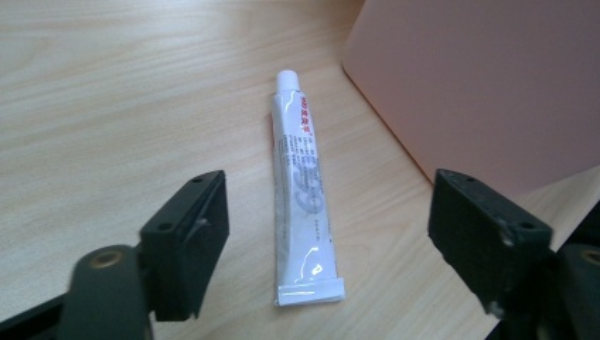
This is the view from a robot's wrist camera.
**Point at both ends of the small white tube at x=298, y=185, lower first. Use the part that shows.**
x=311, y=303 and x=286, y=71

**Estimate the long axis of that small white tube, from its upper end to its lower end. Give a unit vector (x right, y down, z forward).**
[0.10, 0.94, -0.33]

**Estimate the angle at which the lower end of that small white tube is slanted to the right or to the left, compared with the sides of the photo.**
6 degrees to the right

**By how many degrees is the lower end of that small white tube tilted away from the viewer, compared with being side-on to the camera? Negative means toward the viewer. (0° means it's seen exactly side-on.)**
-19

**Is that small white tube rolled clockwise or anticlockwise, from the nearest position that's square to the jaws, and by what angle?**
7 degrees anticlockwise

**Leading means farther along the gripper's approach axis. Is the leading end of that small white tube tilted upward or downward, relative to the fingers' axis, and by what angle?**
53 degrees upward

